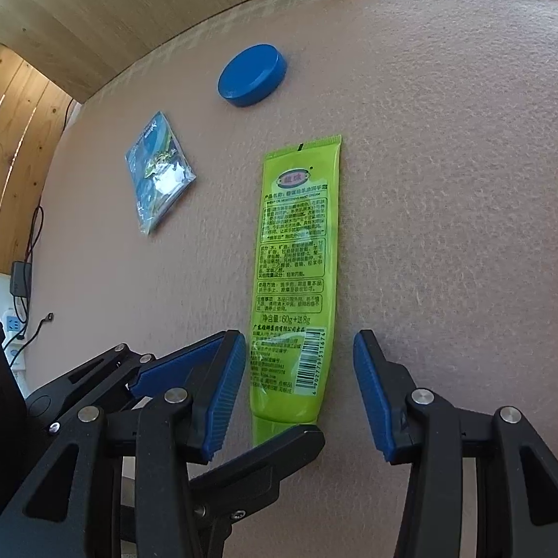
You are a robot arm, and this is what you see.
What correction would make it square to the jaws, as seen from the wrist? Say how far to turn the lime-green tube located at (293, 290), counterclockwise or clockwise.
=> turn it 4° counterclockwise
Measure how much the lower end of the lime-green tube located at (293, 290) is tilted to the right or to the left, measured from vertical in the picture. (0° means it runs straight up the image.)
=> 4° to the left
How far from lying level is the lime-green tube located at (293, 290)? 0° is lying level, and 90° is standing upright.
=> 4°
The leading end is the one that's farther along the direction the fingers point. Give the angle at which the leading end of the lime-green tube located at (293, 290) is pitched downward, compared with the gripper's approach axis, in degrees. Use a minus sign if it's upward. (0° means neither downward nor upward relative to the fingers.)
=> -62
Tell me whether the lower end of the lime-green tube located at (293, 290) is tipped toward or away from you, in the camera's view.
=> toward me
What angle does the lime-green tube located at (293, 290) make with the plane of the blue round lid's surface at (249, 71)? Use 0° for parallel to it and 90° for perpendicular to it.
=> 6°
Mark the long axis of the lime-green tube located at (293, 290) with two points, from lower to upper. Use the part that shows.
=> (282, 447) and (304, 132)
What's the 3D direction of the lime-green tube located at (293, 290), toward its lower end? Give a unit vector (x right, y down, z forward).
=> (-0.08, 0.98, -0.16)
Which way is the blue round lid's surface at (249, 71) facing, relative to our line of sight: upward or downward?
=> upward
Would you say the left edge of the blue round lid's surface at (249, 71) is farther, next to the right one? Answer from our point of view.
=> yes
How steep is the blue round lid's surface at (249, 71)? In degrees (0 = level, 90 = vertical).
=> 2°
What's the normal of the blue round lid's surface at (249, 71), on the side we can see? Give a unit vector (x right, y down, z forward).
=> (-0.51, -0.07, -0.86)
